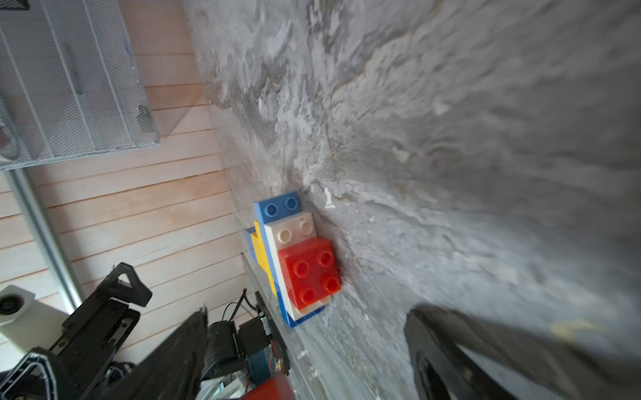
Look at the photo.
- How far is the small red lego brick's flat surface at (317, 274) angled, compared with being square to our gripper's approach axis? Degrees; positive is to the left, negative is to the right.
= -28
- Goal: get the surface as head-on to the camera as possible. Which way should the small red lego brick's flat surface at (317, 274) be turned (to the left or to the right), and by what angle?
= Turn it to the left by 28 degrees
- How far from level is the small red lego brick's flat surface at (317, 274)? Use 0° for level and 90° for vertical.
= 89 degrees
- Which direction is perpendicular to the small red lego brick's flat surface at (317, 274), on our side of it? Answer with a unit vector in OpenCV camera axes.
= x=0.46, y=-0.06, z=-0.88
